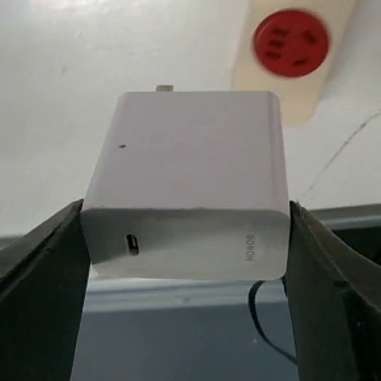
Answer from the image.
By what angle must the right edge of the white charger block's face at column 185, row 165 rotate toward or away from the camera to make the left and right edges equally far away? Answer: turn it 5° away from the camera
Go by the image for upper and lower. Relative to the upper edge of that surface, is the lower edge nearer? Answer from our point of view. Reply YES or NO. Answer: YES
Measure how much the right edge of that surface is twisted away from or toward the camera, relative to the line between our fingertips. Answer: 2° toward
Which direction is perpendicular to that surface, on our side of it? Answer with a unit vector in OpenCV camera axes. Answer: (-0.05, -0.74, -0.67)
